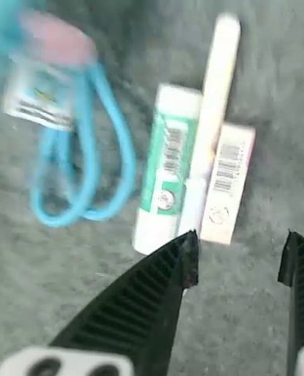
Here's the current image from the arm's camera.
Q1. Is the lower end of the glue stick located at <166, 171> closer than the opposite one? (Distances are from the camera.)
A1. No.

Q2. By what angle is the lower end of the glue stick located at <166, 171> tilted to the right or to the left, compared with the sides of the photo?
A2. 9° left.

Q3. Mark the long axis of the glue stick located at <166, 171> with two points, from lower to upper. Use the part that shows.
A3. <153, 255> and <179, 86>

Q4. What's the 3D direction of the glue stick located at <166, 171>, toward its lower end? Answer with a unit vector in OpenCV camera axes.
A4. [-0.14, 0.97, 0.21]

